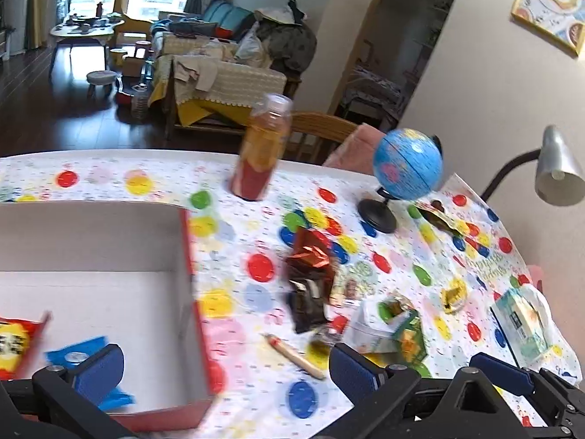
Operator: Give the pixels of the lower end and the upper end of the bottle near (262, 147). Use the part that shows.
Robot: (243, 199) and (281, 95)
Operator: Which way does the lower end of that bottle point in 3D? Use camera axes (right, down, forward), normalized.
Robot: (-0.38, 0.81, 0.45)
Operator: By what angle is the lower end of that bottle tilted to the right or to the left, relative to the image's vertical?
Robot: 20° left.
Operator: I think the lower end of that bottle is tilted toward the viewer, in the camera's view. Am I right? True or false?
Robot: False.
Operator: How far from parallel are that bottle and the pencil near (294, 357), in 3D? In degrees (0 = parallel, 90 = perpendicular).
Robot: 88°.
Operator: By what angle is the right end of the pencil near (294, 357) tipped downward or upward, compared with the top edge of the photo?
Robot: 37° down.
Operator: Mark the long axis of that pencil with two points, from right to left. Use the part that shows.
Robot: (324, 379) and (264, 334)
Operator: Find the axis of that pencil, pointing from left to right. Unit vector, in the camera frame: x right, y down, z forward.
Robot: (0.82, 0.54, -0.20)
